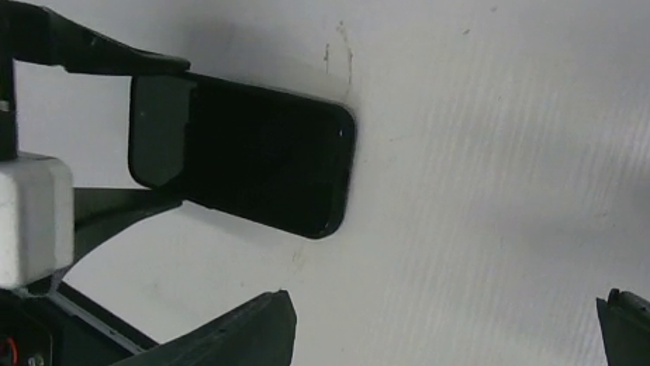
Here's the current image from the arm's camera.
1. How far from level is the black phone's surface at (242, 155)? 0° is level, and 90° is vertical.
7 degrees
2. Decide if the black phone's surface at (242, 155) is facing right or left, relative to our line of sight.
Left
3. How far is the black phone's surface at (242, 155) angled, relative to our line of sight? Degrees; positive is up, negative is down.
-3
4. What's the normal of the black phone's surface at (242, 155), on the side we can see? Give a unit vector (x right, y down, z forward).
x=-0.56, y=0.07, z=-0.83
